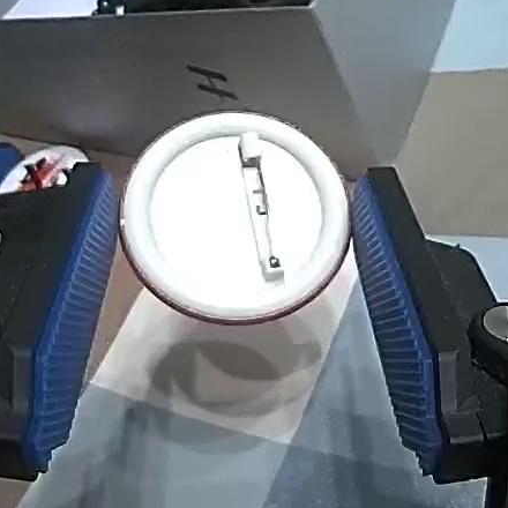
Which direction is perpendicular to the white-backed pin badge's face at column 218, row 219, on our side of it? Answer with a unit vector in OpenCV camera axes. [0.05, -0.32, -0.94]
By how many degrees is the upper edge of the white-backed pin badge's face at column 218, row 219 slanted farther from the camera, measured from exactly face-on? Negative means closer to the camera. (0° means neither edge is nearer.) 22
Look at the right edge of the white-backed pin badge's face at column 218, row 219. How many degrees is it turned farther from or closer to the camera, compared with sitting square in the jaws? 1 deg farther from the camera
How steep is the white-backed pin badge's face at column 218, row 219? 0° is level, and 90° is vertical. 30 deg
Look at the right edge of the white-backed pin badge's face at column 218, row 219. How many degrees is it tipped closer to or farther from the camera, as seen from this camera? 0 deg
